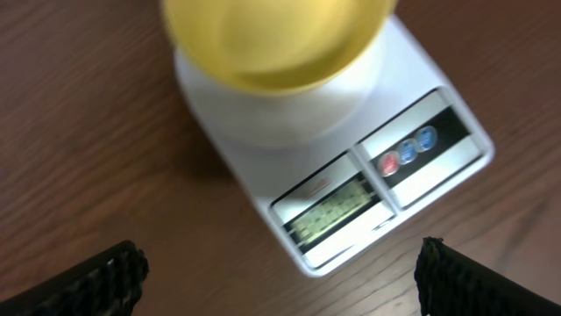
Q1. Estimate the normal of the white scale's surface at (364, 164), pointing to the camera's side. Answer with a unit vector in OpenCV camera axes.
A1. (-0.08, 0.00, -1.00)

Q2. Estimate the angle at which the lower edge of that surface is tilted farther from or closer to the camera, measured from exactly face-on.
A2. farther by 1°

